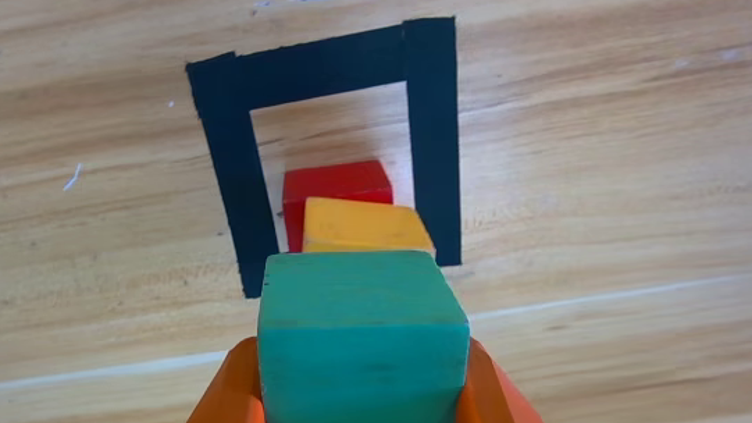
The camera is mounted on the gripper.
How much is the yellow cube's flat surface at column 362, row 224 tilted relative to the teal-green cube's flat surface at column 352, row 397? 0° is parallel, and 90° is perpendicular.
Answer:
83°
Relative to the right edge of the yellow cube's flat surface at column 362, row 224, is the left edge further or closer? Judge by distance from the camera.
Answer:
closer
